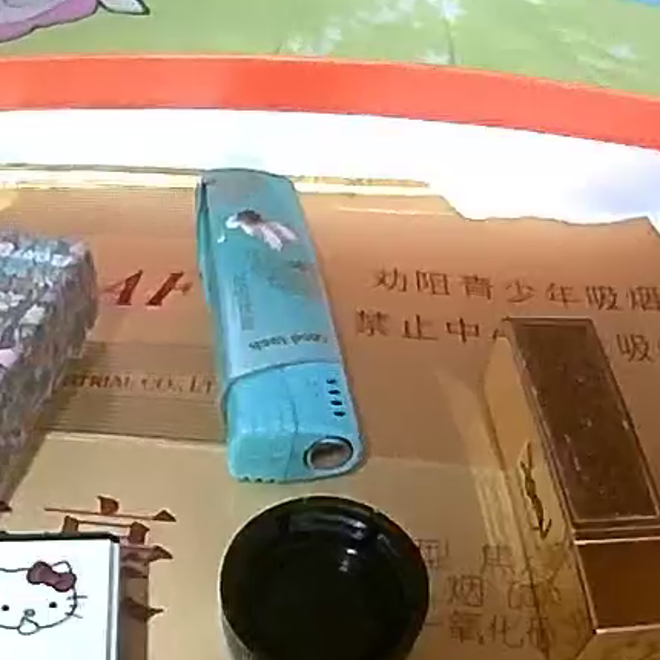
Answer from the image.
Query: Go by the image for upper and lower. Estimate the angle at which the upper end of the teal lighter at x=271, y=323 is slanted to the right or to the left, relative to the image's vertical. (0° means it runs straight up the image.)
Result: 12 degrees left
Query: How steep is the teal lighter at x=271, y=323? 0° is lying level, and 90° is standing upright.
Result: 2 degrees
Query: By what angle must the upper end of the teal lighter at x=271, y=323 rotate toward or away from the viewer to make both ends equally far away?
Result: turn it 50 degrees toward the viewer
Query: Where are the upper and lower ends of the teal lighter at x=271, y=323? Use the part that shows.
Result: x=234, y=165 and x=303, y=482
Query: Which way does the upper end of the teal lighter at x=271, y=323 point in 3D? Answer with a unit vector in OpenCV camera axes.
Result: (-0.18, -0.66, 0.73)
